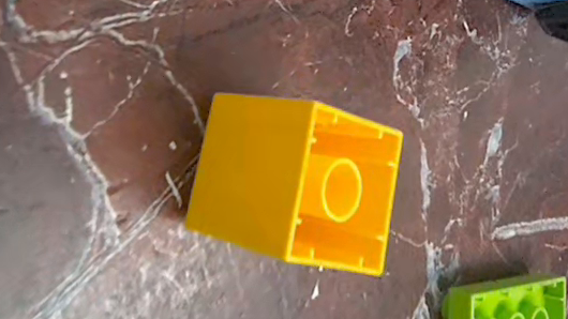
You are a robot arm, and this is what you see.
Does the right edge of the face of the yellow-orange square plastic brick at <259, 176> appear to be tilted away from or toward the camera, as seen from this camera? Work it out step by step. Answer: Normal (right, down, forward): x=-0.72, y=-0.14, z=-0.68
Result: toward the camera
